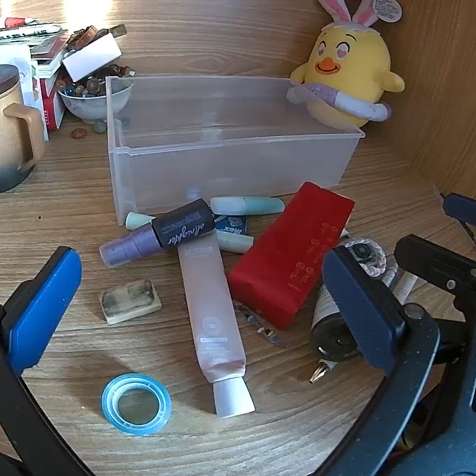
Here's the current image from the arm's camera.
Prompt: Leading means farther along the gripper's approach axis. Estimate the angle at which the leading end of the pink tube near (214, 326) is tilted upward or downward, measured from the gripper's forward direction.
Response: Up by 21 deg

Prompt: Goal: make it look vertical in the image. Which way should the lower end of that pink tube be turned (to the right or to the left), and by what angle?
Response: Turn it left by 12 deg

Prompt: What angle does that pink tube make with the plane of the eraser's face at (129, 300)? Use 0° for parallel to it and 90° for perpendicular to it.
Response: 1 deg

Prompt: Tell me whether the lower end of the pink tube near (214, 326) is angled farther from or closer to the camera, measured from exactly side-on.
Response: Closer

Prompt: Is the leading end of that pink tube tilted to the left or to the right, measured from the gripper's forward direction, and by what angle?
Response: Left by 9 deg

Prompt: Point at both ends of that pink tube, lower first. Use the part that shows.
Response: (234, 416) and (196, 233)

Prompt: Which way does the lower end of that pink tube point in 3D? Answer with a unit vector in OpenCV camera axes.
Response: (0.24, 0.76, -0.60)

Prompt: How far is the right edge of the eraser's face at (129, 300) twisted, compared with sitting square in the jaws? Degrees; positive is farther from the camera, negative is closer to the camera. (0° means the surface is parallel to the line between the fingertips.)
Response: 5

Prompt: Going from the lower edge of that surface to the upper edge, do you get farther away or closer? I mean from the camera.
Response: Farther away

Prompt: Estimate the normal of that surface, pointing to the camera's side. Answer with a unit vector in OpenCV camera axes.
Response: (0.19, -0.63, -0.75)

